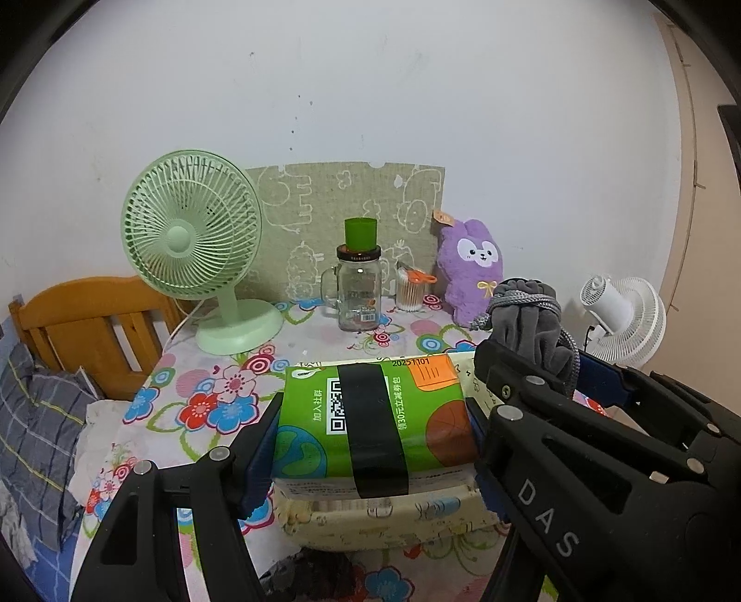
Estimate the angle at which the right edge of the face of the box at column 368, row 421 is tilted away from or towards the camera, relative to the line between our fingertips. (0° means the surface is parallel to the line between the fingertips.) away by 1°
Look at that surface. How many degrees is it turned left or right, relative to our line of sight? right by 2°
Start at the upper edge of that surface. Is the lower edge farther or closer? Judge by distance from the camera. closer
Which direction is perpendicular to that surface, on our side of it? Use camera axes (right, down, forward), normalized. [0.03, -0.77, -0.64]
